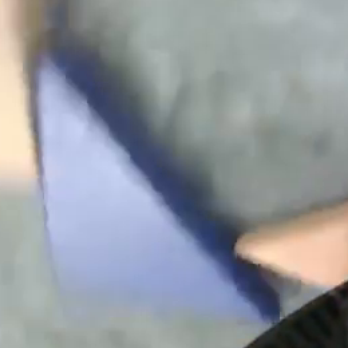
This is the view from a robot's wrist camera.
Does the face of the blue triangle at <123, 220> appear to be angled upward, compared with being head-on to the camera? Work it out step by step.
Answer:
Normal (right, down, forward): (-0.37, 0.47, -0.80)
Result: No.
